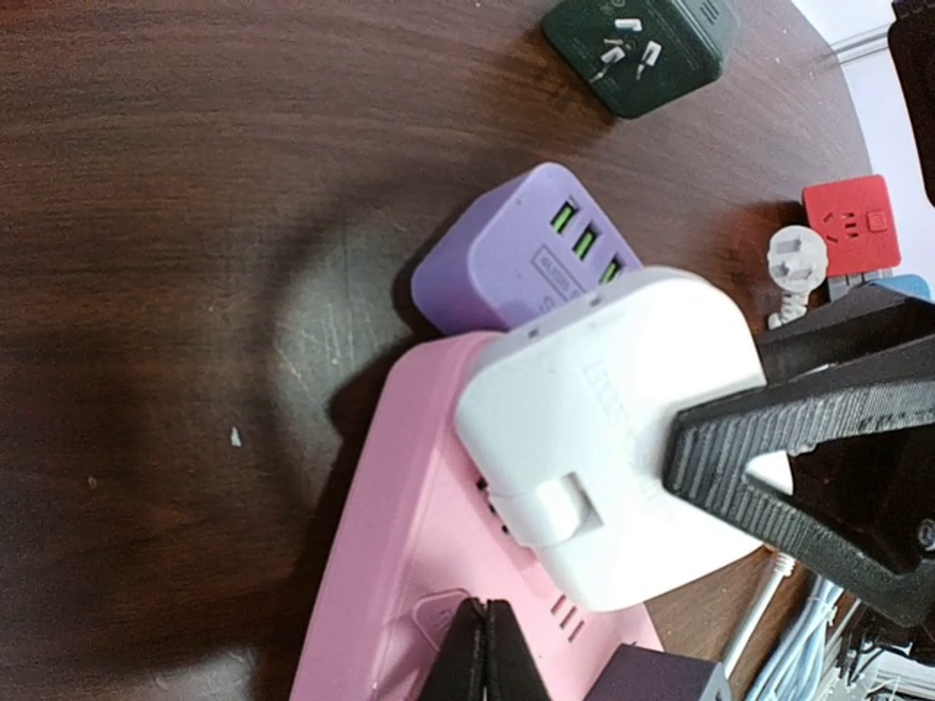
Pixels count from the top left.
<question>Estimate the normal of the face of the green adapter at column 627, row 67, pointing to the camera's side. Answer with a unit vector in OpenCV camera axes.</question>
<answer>(-0.49, 0.79, -0.37)</answer>
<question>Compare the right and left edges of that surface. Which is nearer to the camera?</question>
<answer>the right edge</answer>
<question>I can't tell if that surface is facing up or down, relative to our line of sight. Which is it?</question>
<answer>down</answer>
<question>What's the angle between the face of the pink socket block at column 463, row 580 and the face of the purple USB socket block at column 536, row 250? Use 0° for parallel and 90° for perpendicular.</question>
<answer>9°</answer>
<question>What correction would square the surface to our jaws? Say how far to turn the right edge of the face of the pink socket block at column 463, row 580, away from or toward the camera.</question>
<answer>turn it 41° toward the camera</answer>
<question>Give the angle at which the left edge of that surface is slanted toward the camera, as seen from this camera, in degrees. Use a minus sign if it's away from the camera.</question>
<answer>40</answer>
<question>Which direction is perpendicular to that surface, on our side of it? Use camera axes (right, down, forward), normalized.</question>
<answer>(0.63, -0.10, -0.77)</answer>
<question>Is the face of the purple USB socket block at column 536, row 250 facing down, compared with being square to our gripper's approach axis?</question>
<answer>no</answer>
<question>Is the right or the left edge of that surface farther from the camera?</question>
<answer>the right edge</answer>
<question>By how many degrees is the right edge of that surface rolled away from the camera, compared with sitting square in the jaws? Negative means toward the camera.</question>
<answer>32</answer>
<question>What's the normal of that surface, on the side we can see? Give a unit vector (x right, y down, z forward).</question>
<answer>(0.50, -0.07, -0.86)</answer>
